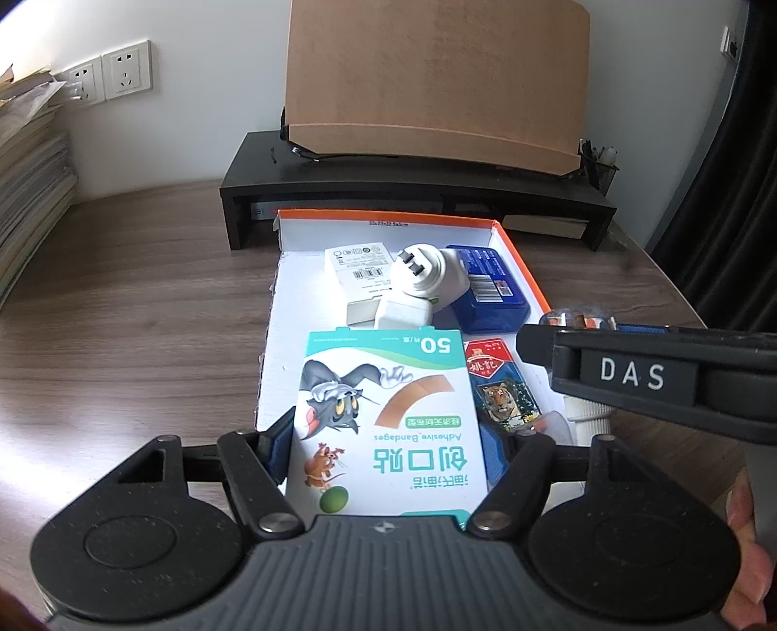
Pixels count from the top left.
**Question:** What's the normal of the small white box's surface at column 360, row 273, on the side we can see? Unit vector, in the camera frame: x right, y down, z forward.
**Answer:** [0.11, -0.69, -0.71]

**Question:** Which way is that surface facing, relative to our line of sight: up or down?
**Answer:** Up.

